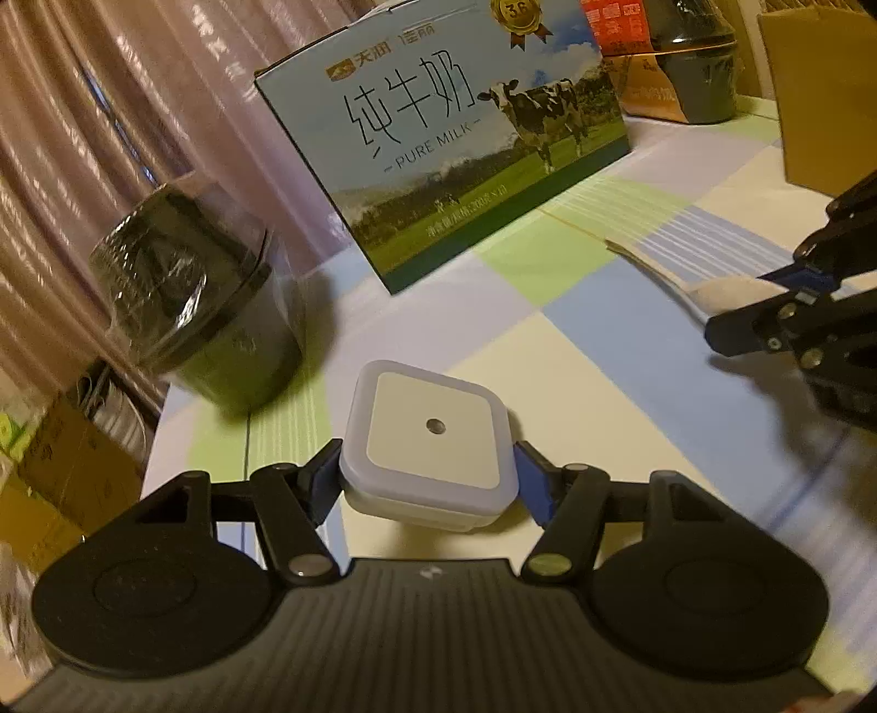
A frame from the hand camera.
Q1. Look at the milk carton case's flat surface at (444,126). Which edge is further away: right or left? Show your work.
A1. Normal (right, down, forward): x=0.36, y=0.48, z=-0.80
Result: The right edge.

